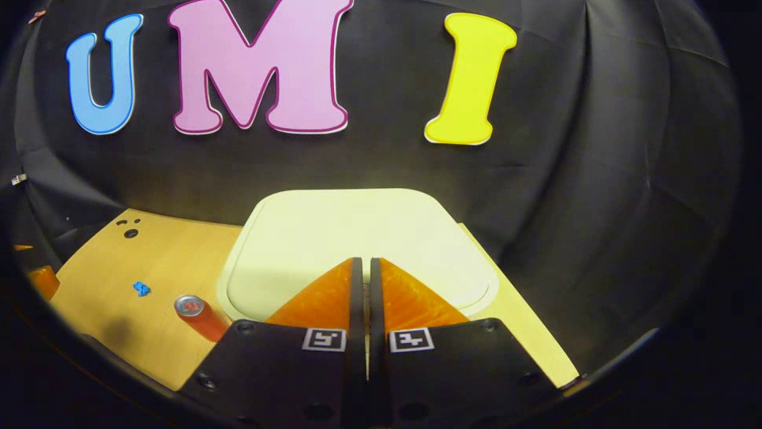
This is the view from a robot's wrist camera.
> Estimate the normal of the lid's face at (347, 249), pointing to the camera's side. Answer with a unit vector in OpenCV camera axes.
(0.06, -0.84, -0.54)
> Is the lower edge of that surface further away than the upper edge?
No.
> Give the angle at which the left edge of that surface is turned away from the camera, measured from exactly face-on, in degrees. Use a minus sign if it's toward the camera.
0
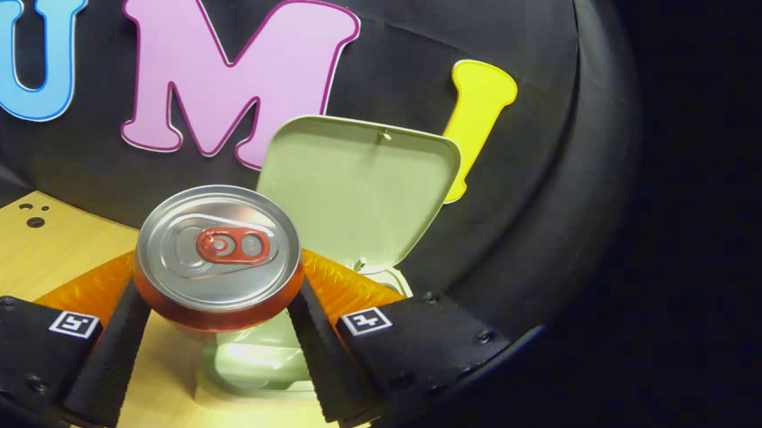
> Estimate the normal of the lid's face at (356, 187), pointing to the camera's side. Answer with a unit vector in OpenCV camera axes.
(0.27, 0.59, -0.76)
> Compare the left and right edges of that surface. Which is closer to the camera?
Left.
